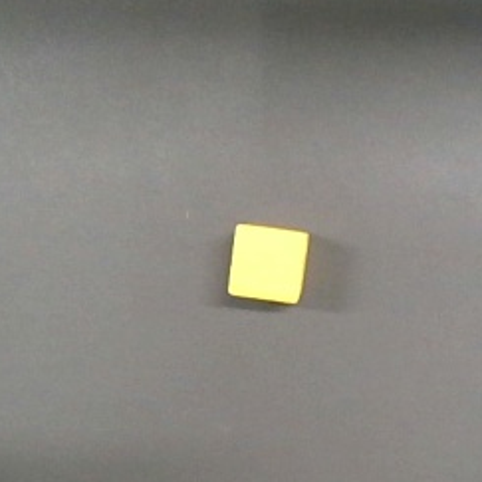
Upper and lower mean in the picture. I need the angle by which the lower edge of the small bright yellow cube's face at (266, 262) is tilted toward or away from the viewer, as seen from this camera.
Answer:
0°
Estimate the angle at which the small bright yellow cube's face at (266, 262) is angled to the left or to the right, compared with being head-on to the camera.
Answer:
left by 2°
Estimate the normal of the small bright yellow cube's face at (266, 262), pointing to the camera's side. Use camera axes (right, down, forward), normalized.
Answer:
x=-0.07, y=-0.03, z=-1.00
